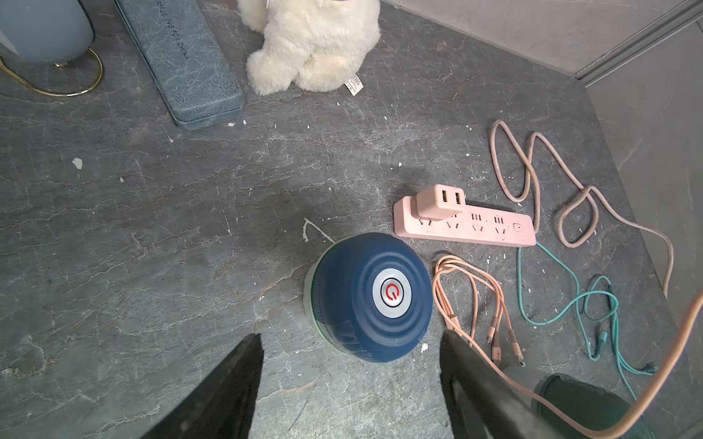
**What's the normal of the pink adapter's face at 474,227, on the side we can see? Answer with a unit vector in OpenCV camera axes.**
x=0.37, y=-0.21, z=-0.90

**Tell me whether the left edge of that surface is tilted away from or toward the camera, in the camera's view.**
toward

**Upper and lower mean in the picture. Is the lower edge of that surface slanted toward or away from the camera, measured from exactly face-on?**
toward

